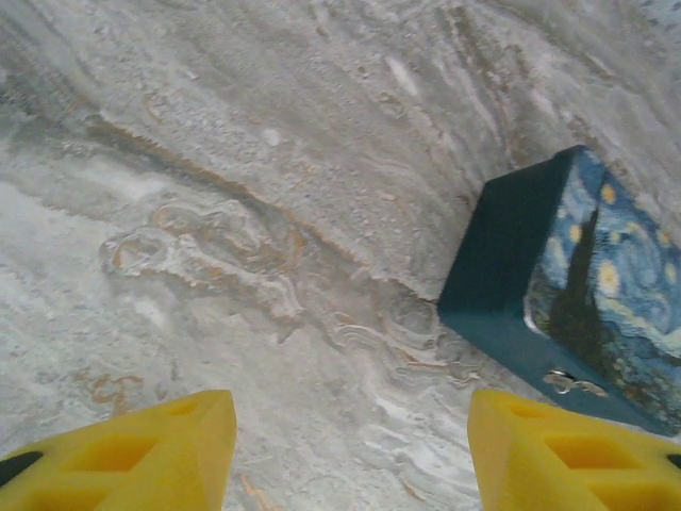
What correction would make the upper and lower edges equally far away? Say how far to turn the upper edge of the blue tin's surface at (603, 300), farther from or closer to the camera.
turn it 5° closer to the camera
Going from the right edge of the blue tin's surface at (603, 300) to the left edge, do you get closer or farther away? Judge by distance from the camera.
closer
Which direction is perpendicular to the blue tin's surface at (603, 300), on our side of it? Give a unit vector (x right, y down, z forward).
[0.46, -0.11, -0.88]
